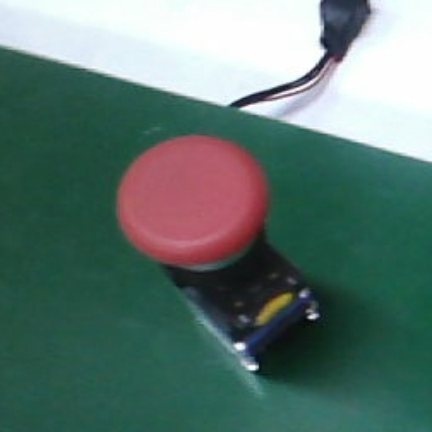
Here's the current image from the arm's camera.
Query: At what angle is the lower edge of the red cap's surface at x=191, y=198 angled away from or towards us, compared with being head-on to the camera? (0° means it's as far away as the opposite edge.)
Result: Towards us by 31°
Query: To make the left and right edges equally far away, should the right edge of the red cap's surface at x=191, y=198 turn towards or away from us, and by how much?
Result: Turn it away from us by 18°
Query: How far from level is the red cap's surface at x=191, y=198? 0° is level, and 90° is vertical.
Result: 3°
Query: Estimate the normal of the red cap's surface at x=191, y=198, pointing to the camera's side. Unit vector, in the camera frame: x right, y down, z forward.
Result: (-0.24, -0.49, -0.84)
